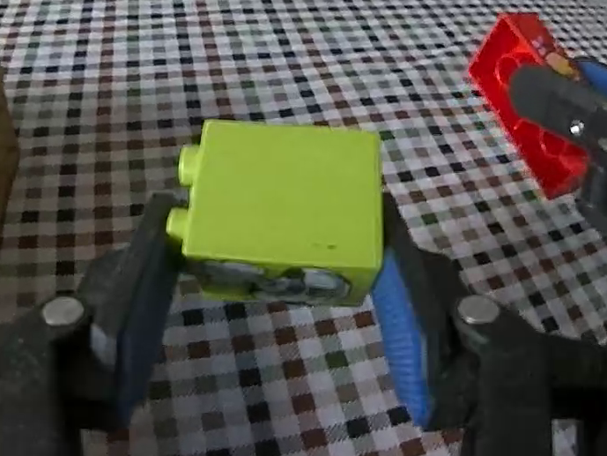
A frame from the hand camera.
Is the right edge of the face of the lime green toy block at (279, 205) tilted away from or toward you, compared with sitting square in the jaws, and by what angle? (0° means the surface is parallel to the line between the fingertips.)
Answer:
0 degrees.
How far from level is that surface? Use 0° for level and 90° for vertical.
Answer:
19 degrees.
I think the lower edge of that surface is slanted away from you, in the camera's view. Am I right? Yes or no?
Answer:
No.
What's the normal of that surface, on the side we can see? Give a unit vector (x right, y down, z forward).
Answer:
x=0.06, y=-0.33, z=-0.94
